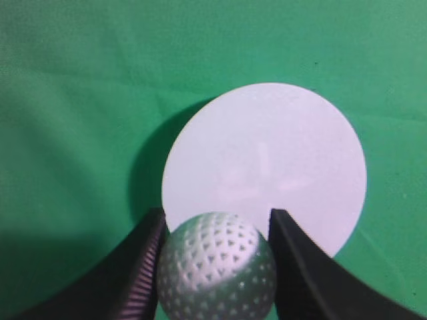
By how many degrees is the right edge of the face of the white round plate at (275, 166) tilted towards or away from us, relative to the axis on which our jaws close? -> 4 degrees away from us
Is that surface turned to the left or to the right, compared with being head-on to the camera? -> to the right
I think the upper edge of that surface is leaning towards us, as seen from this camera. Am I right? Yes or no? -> yes
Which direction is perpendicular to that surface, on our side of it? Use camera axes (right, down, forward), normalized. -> [0.07, 0.16, -0.98]
